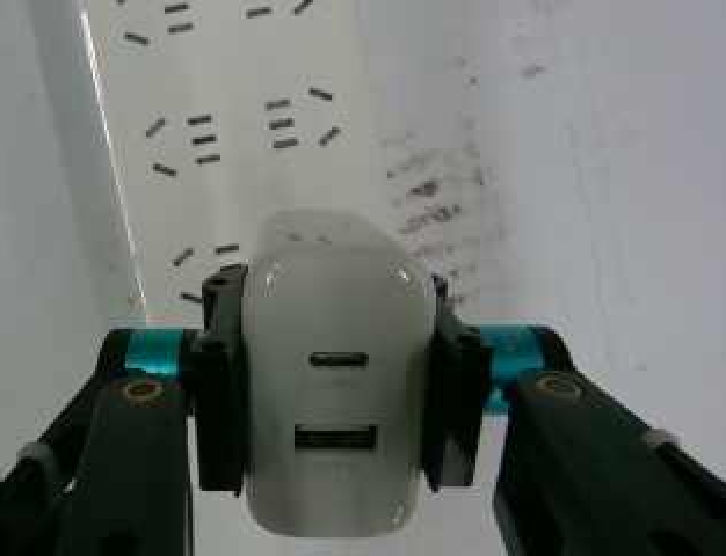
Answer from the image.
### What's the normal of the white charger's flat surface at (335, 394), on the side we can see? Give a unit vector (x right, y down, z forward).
x=0.17, y=0.25, z=-0.95

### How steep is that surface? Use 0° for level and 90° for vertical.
10 degrees.

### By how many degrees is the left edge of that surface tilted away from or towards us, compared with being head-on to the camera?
Towards us by 7 degrees.

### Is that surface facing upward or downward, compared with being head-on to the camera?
Downward.

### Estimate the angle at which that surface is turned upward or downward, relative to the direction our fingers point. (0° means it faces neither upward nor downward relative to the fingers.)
Upward by 4 degrees.

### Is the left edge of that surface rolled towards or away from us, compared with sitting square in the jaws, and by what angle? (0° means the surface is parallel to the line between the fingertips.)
Away from us by 1 degree.

